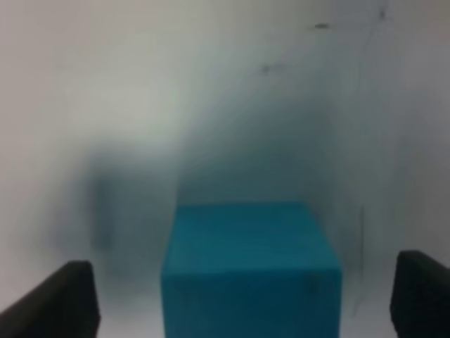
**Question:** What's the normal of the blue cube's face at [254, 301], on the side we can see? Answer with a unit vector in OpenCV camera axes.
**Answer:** [0.05, 0.23, -0.97]

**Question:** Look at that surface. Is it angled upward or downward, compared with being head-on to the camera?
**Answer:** Down.

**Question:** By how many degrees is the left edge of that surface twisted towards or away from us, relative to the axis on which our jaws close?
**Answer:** Towards by 1 deg.

